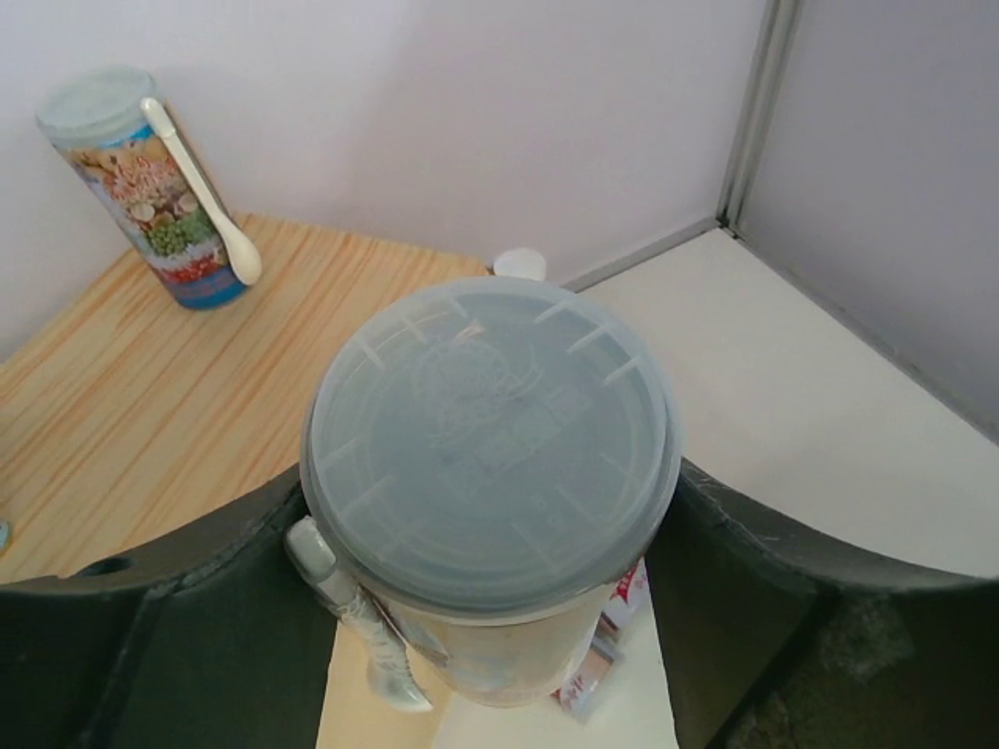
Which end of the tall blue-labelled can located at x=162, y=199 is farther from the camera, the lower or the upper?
Lower.
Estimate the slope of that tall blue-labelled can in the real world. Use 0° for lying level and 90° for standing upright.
87°.
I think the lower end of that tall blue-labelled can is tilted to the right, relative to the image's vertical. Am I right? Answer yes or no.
Yes.
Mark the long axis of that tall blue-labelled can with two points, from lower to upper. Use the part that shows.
x=233, y=299 and x=76, y=79
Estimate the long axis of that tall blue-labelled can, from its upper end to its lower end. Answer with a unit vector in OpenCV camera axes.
x=0.14, y=0.58, z=0.80
